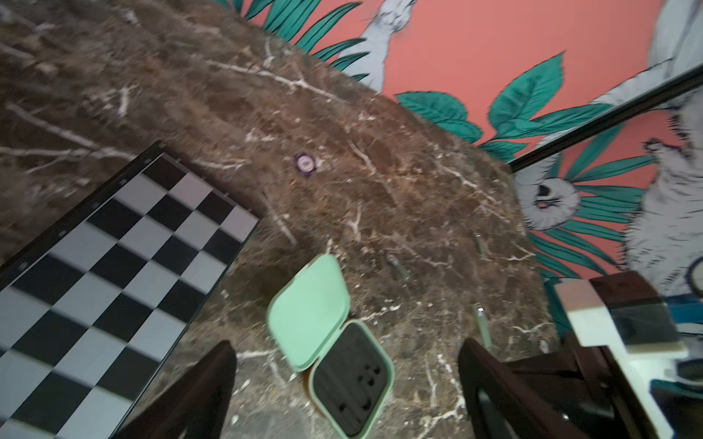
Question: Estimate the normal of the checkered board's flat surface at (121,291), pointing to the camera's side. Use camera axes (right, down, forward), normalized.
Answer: (0.54, -0.32, -0.78)

